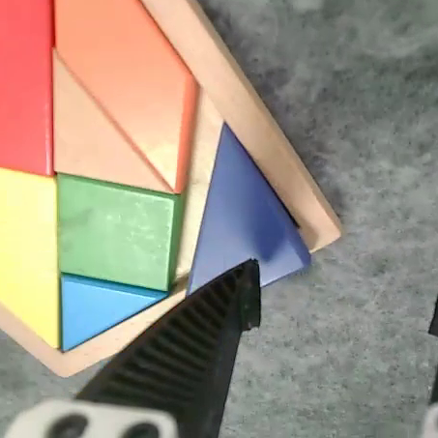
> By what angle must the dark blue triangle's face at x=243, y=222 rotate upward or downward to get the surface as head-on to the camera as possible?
Turn it 22° upward.
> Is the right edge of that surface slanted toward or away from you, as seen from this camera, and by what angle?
14° toward me.
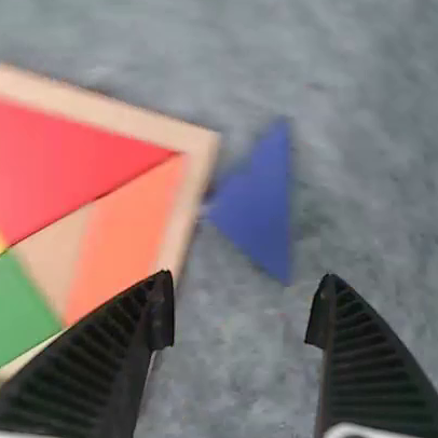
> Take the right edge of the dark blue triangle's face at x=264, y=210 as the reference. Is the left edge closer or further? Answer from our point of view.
Closer.
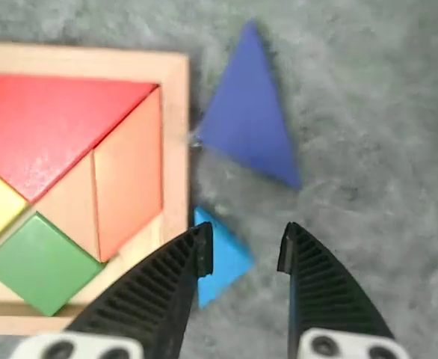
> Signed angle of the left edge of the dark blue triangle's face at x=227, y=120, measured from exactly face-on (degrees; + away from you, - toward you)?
-2
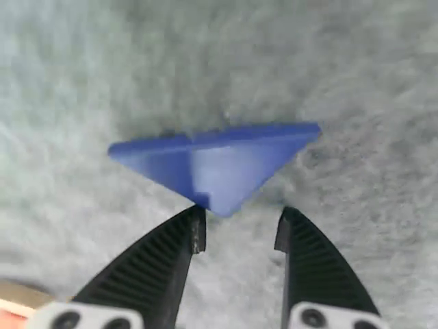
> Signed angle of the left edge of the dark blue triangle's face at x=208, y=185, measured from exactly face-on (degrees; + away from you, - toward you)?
2
